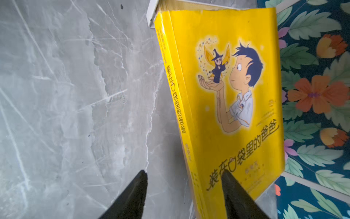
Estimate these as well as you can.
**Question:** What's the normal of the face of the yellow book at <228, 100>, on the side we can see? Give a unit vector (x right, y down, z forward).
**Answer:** [0.33, 0.11, -0.94]

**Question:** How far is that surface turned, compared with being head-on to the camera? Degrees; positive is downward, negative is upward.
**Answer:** 4

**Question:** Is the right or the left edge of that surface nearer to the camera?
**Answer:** Left.

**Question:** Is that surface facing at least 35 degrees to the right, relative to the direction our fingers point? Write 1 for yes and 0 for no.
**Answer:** 0

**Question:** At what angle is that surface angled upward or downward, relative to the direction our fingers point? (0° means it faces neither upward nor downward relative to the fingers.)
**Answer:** 22 degrees up.

